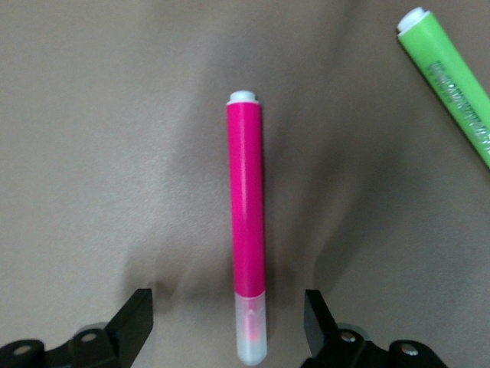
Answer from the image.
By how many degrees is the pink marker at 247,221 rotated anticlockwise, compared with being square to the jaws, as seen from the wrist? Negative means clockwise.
1
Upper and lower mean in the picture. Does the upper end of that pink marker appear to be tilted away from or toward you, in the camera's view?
toward me
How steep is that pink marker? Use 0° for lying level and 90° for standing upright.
2 degrees
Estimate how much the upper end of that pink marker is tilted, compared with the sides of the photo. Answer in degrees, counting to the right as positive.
-2
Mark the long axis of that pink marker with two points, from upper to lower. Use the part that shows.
243,90 and 252,365
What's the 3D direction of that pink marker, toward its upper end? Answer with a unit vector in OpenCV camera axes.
(-0.03, -0.99, -0.10)
